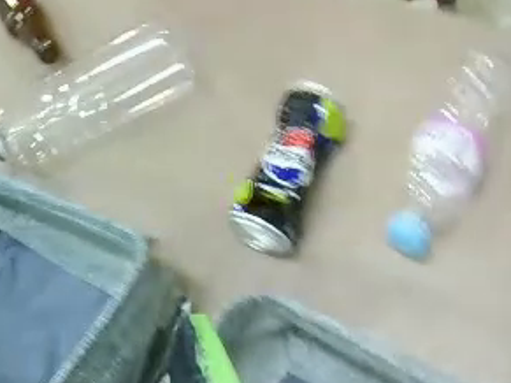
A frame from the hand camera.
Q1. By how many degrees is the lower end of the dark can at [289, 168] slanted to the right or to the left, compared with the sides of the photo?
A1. Left by 24°.

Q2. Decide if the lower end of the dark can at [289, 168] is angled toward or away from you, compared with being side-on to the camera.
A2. Toward.

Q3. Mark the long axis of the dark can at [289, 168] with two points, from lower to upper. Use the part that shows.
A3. [251, 247] and [323, 87]

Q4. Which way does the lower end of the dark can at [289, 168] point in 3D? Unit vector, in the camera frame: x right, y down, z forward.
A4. x=-0.42, y=0.83, z=-0.38

